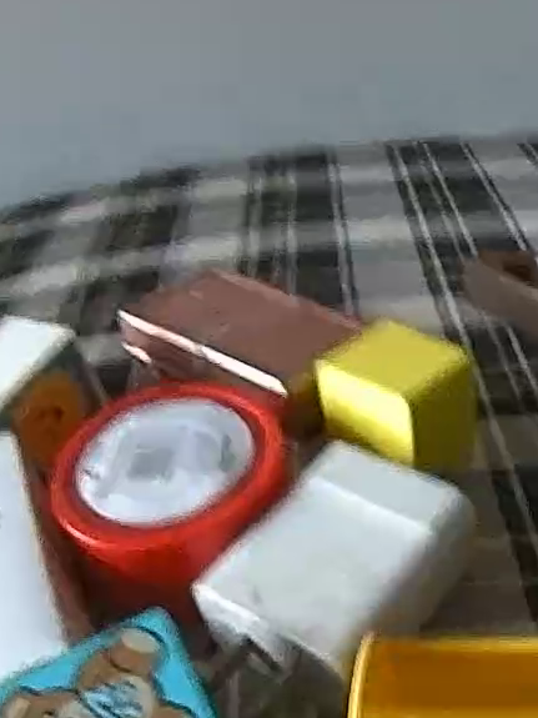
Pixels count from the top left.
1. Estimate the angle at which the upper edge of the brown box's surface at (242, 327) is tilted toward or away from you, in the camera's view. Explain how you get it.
Normal (right, down, forward): [-0.06, -0.86, -0.51]
Result: 62° away.
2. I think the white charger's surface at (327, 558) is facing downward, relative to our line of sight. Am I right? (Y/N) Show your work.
Normal (right, down, forward): [-0.15, -0.81, -0.57]
Result: N
